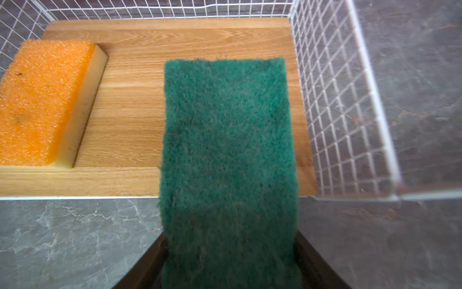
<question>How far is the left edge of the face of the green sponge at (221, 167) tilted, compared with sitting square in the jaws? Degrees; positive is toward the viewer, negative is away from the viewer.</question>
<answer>-2</answer>
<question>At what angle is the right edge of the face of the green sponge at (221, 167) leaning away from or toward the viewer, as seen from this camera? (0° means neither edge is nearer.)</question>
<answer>toward the viewer by 3°</answer>
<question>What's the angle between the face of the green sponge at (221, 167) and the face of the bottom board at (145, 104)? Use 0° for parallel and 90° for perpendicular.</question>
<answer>7°</answer>
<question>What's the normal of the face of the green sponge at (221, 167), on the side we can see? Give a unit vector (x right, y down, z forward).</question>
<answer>x=0.00, y=-0.20, z=-0.98</answer>
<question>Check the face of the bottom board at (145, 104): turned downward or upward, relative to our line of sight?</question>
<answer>upward</answer>
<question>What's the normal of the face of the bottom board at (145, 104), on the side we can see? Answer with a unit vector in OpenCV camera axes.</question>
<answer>x=0.00, y=-0.31, z=-0.95</answer>
